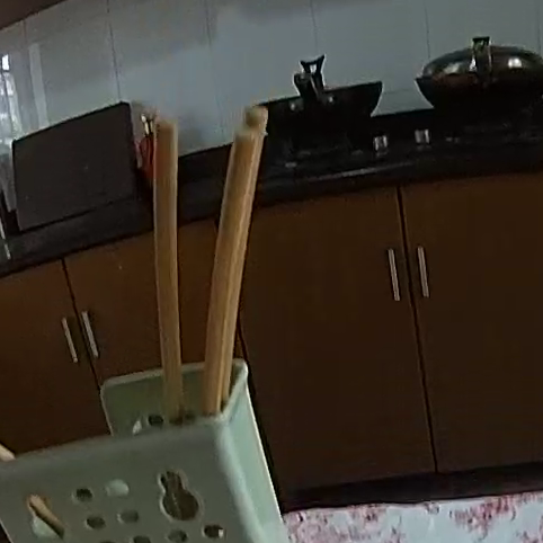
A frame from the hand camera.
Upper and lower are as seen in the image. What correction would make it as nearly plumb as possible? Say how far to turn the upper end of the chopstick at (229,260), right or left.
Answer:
Turn it 17° left
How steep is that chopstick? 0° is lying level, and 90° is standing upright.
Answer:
62°
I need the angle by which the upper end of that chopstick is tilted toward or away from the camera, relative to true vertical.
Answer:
23° toward
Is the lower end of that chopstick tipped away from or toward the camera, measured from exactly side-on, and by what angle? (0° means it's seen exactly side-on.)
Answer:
33° away
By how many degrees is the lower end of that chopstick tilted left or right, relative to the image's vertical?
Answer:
8° left
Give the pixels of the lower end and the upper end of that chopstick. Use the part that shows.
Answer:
(214,416) and (255,105)
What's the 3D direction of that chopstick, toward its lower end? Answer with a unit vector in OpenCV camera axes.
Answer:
x=-0.13, y=0.84, z=0.53
